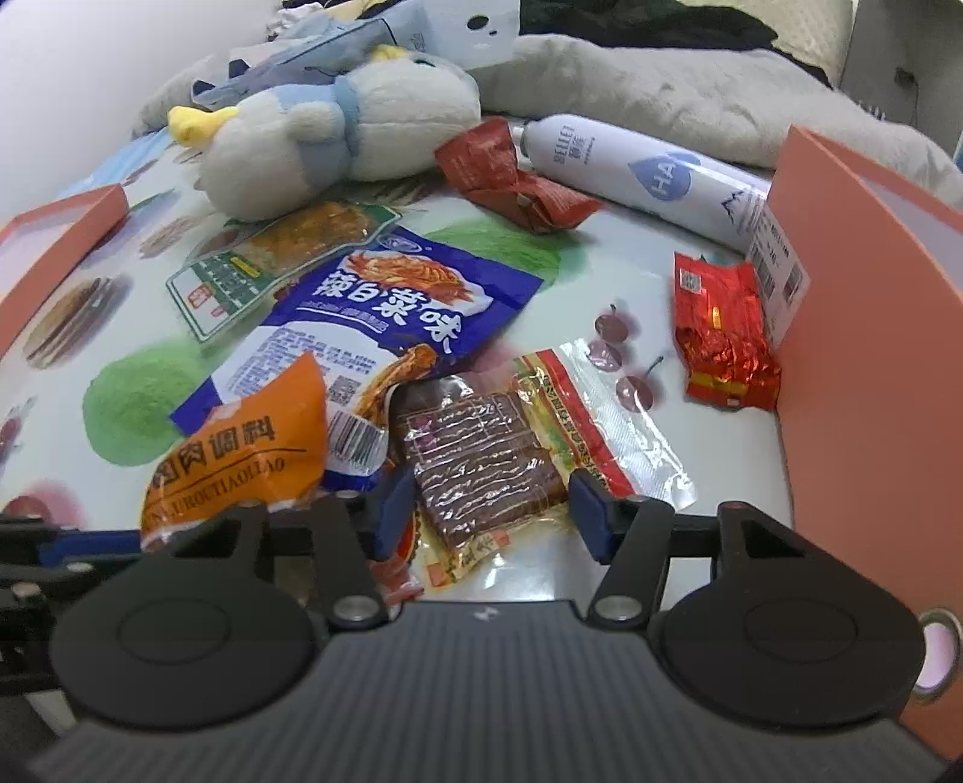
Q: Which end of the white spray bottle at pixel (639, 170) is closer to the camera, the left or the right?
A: the right end
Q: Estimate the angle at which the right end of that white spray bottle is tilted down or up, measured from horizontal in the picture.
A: 20° down
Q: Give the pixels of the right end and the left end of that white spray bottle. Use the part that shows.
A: (758, 222) and (515, 132)
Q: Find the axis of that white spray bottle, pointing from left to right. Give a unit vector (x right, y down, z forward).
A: [0.83, 0.46, -0.32]
